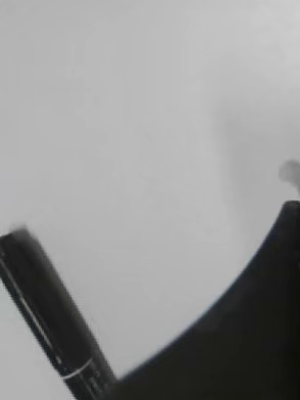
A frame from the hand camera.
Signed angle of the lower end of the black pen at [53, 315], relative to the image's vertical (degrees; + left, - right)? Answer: -29
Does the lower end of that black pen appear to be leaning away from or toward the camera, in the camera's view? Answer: Away.
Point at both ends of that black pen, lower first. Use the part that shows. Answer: [99, 398] and [8, 234]
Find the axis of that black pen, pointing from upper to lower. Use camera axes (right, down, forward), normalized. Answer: [0.43, 0.89, 0.14]
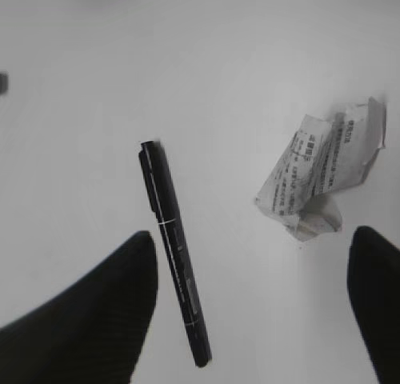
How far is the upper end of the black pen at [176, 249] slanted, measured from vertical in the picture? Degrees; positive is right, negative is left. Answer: -14
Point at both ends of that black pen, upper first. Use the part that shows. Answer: [148, 141] and [205, 365]
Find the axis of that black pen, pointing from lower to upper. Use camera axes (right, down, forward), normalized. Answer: [-0.24, -0.97, -0.03]
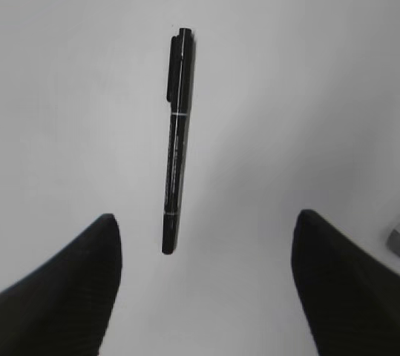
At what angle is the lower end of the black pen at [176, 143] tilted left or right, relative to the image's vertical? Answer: 4° left.
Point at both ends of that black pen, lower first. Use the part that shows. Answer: [168, 254] and [183, 28]
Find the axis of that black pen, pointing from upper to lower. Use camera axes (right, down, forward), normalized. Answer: [-0.08, 0.97, 0.21]
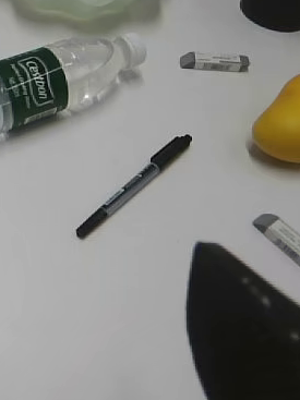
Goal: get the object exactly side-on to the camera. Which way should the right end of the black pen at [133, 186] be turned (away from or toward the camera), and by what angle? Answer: Turn it 34° toward the camera.
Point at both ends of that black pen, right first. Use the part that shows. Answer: [190, 135] and [77, 236]
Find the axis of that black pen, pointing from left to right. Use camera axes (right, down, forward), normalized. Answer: [0.60, -0.58, 0.55]
